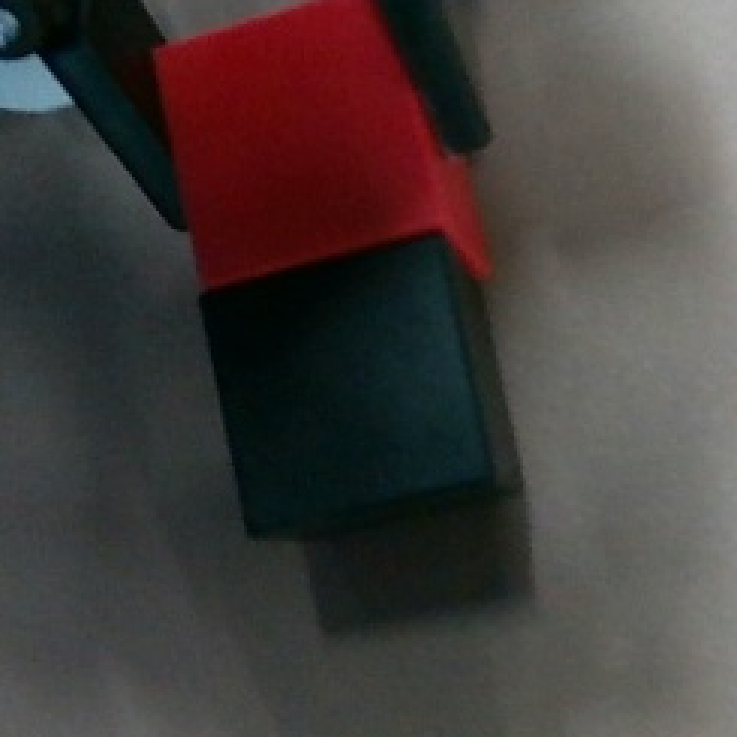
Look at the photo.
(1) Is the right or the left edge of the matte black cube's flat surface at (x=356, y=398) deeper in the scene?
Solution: The left edge
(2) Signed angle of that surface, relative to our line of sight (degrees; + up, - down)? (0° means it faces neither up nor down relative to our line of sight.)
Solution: 6
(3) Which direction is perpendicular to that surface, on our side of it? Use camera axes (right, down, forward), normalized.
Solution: x=-0.25, y=-0.12, z=-0.96
